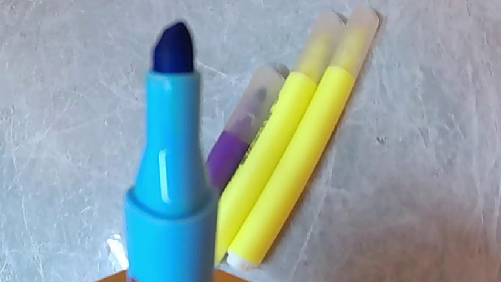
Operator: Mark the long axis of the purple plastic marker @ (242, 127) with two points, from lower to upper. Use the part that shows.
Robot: (208, 185) and (274, 69)
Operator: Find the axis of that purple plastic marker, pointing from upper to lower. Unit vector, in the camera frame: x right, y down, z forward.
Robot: [-0.46, 0.82, -0.33]
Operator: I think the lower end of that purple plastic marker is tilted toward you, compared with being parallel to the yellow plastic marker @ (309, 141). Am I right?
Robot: Yes
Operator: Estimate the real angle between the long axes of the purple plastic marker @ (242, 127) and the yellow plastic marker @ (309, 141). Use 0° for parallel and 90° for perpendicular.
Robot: 10 degrees
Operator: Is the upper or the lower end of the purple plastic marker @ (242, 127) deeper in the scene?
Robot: Upper
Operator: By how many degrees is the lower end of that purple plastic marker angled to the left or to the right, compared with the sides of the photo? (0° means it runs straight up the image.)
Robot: Left by 30 degrees
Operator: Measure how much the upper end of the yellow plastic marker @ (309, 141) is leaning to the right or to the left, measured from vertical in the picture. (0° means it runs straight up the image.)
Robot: Right by 27 degrees
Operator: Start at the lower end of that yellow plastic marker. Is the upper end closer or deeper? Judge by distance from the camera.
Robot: Deeper
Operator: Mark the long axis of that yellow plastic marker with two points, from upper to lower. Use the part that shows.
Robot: (368, 7) and (235, 268)
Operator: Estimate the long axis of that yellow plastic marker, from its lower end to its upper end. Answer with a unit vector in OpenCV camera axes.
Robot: [0.49, -0.86, 0.17]
